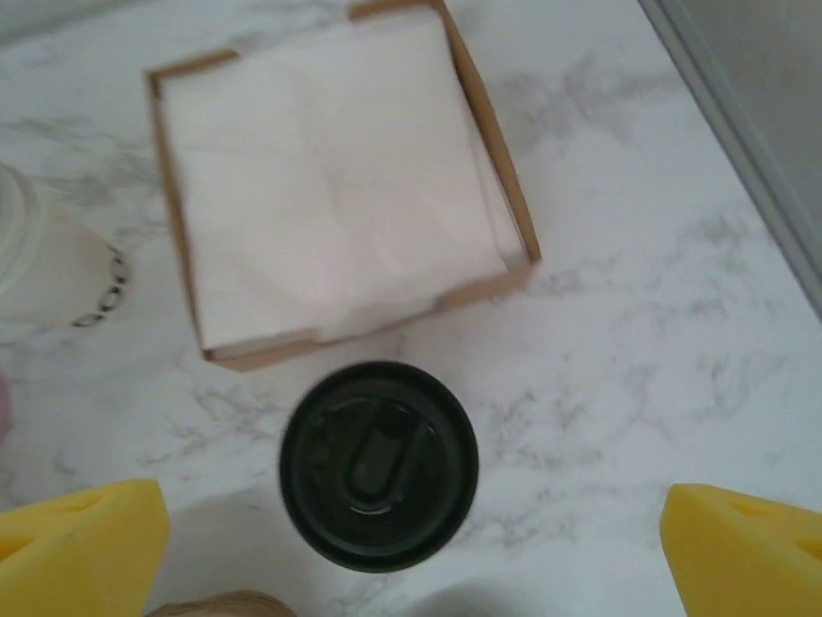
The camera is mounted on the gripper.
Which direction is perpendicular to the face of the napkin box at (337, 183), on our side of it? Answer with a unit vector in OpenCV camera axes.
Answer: (-0.01, -0.23, -0.97)
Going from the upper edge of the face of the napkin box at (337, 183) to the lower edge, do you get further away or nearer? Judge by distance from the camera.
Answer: Nearer
